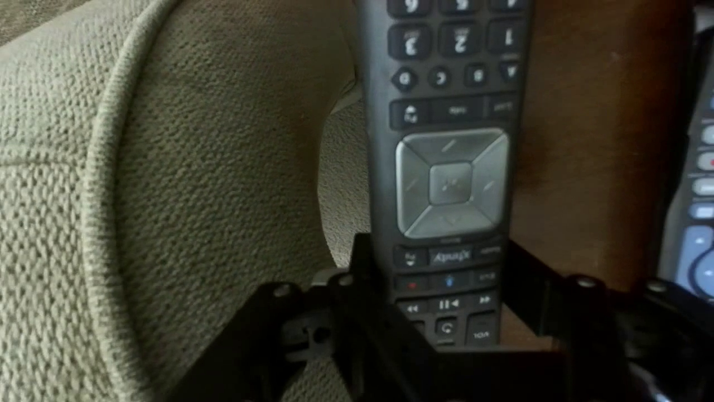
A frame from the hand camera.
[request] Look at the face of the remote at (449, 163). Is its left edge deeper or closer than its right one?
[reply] closer
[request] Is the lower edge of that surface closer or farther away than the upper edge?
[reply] farther away
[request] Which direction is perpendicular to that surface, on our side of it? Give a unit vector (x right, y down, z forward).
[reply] [0.10, 0.36, -0.93]
